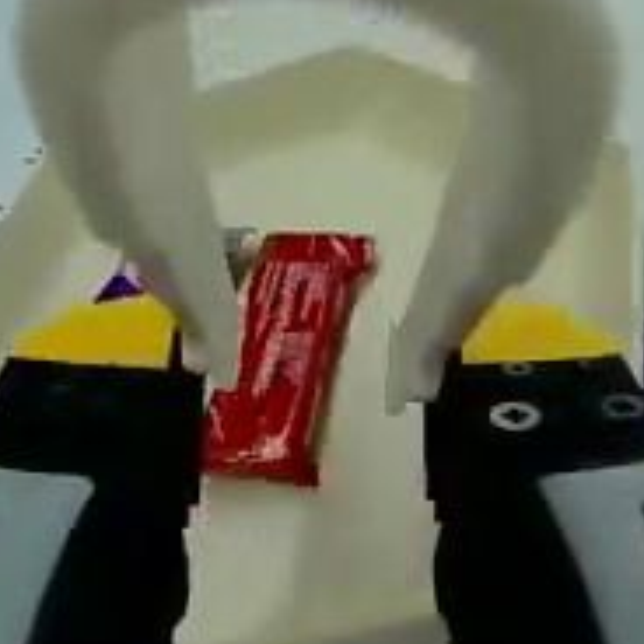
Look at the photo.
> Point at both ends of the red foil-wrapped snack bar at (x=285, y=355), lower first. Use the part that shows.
(x=248, y=483) and (x=321, y=224)
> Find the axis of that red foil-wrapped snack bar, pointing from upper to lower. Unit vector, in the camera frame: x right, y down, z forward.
[-0.19, 0.82, -0.53]
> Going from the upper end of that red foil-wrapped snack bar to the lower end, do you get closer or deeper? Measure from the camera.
closer
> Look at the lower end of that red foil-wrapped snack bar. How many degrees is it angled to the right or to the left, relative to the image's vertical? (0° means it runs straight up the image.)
left by 16°
